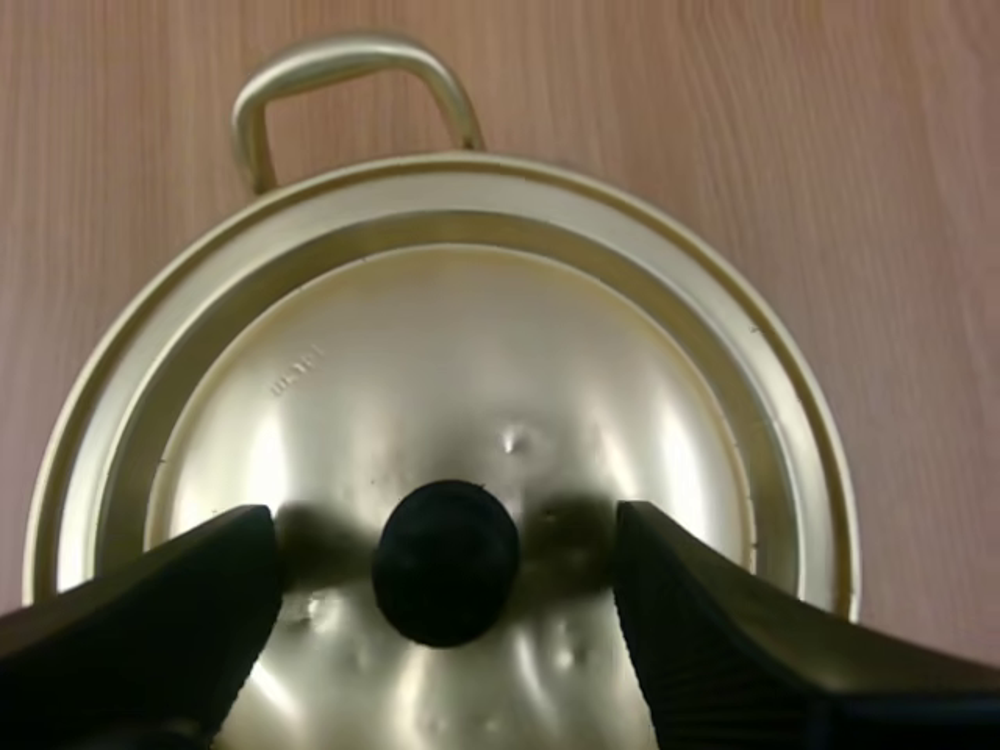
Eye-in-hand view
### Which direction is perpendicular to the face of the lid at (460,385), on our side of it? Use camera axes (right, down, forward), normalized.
x=0.01, y=-0.17, z=-0.99

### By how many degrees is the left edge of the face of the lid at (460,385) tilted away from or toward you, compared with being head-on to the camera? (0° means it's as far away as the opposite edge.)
3 degrees away from me

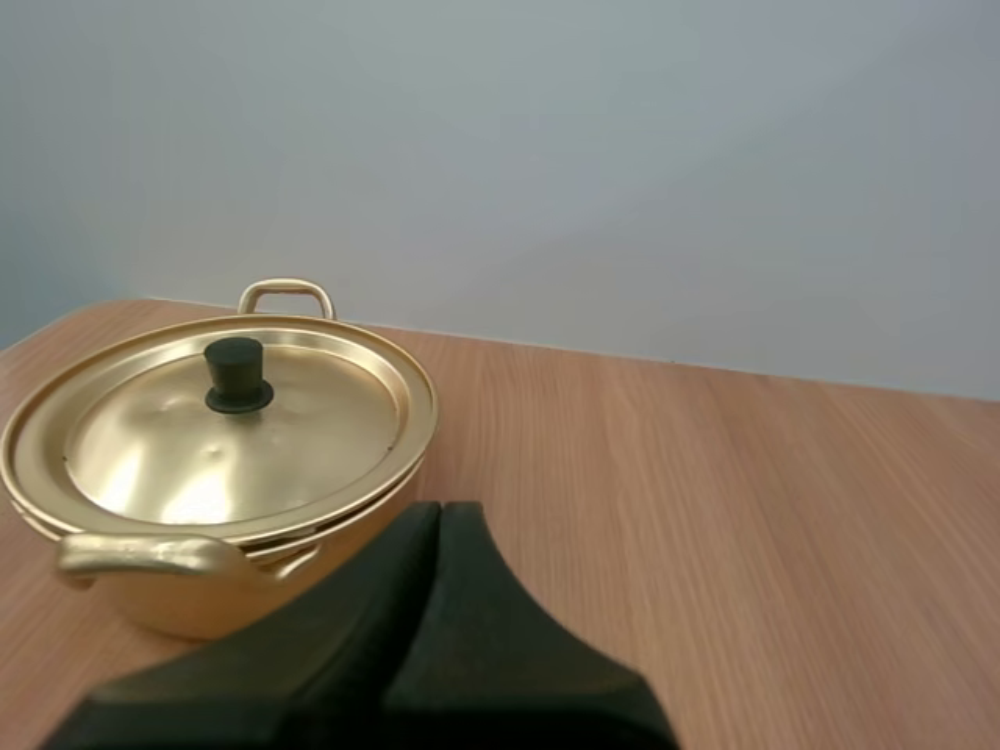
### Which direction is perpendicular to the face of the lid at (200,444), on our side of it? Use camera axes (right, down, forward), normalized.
x=0.10, y=-0.85, z=-0.52

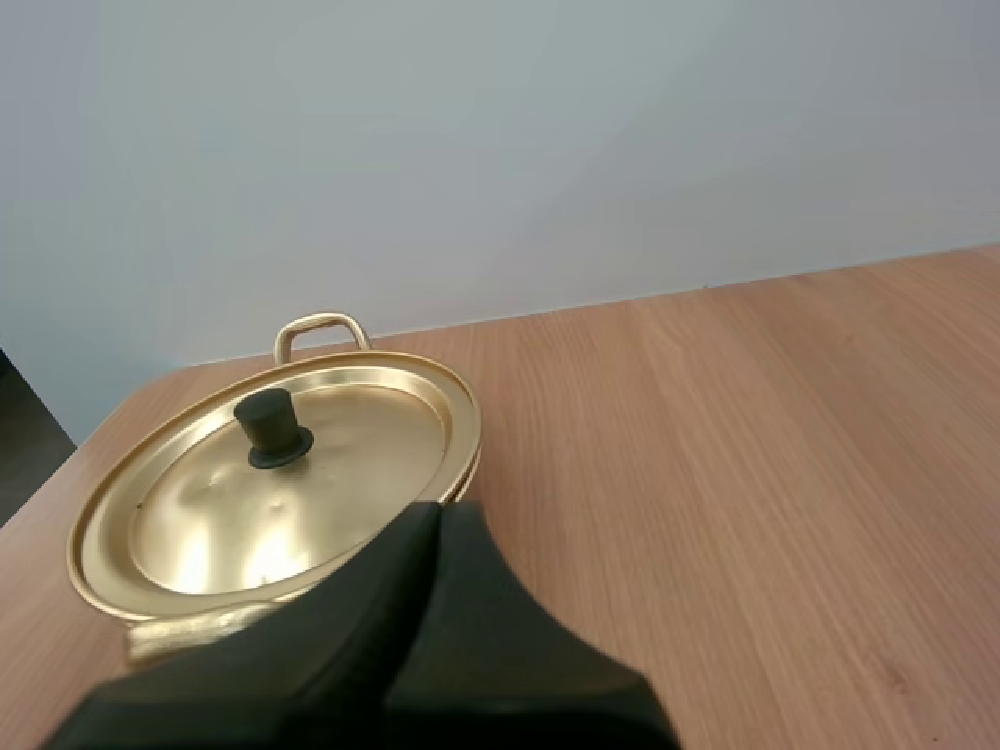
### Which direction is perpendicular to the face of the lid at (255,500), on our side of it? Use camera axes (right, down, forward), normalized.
x=-0.19, y=-0.84, z=-0.51

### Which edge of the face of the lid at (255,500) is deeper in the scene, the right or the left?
The left edge

